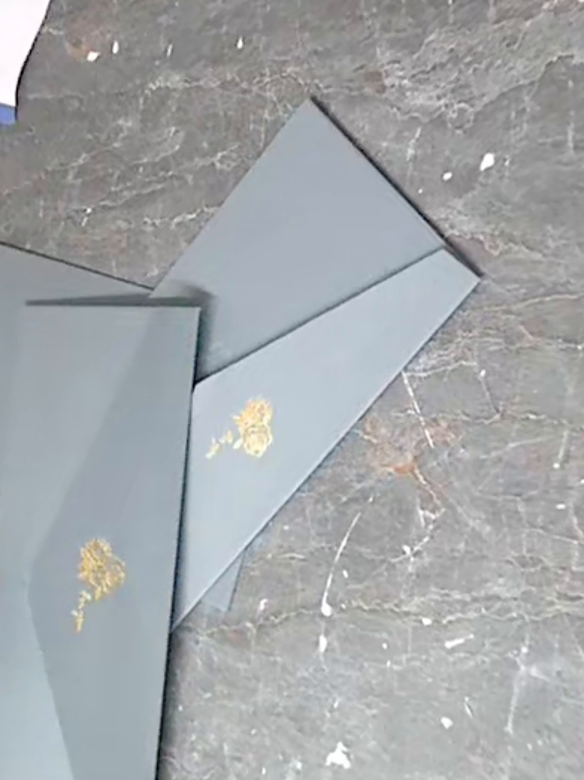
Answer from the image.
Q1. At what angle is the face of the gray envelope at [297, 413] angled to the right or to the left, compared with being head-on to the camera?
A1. 27° left

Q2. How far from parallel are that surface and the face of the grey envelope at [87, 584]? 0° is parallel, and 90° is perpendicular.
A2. 5°

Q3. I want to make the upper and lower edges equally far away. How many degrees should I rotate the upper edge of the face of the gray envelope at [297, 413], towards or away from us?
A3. turn it 3° towards us

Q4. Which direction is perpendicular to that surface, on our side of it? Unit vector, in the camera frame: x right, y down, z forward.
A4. (-0.46, -0.06, -0.89)

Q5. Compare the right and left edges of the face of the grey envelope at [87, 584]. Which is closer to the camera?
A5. right

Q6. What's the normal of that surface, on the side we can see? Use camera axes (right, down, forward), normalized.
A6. (-0.53, -0.10, -0.84)

